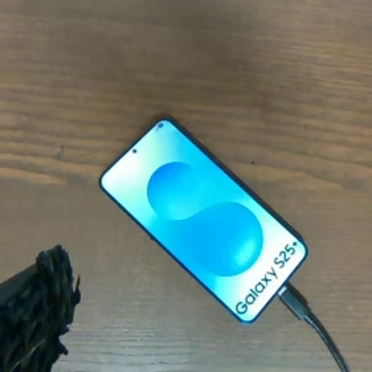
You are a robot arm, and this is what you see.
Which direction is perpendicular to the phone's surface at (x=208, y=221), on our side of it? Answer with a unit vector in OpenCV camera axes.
[-0.02, -0.13, -0.99]
